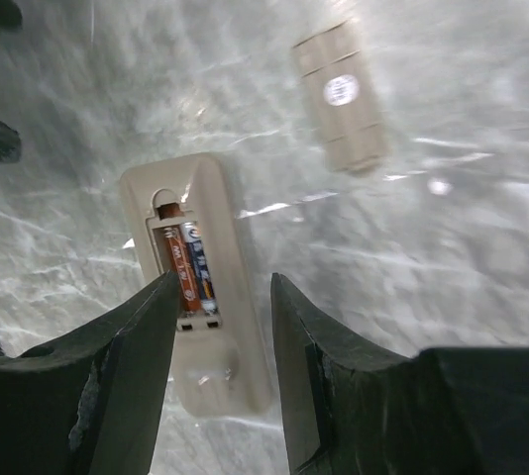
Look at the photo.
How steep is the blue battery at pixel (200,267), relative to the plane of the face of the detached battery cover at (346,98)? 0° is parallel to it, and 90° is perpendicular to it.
1 degree
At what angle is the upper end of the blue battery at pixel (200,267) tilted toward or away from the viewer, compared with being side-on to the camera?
Toward by 17 degrees
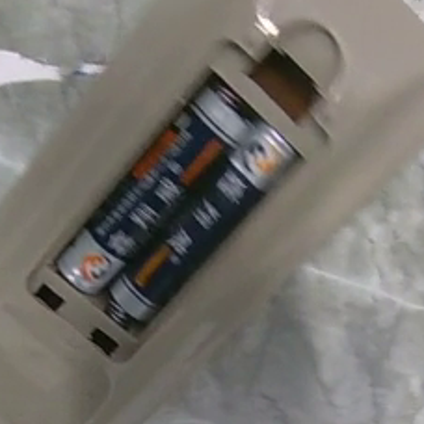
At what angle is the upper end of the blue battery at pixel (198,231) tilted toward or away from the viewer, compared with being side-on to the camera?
Toward by 15 degrees
